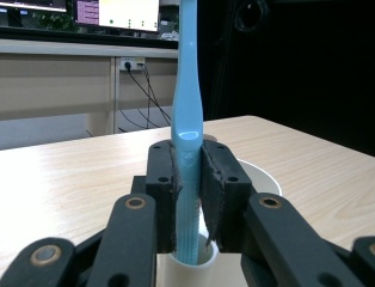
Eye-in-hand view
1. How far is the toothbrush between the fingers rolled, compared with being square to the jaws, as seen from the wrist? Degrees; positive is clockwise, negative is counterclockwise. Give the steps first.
Ends: upper (187, 0); lower (188, 264)
Axis, lower to upper (right, down, forward): [0.00, -1.00, -0.09]
Fingers: [-0.08, -0.30, 0.95]
Result: -1
